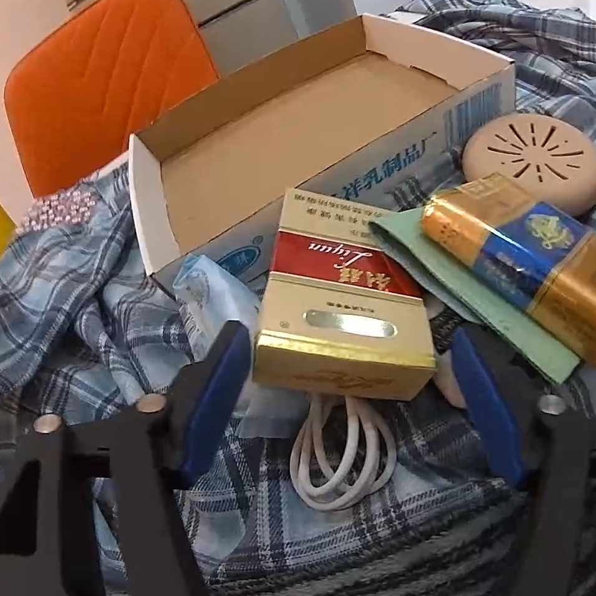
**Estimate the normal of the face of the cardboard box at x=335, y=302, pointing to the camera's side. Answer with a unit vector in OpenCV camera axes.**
x=0.13, y=-0.66, z=-0.74

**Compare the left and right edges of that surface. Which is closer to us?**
left

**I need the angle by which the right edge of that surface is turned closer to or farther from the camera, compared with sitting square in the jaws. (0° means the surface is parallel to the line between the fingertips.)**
12° farther

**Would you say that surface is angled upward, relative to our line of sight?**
yes

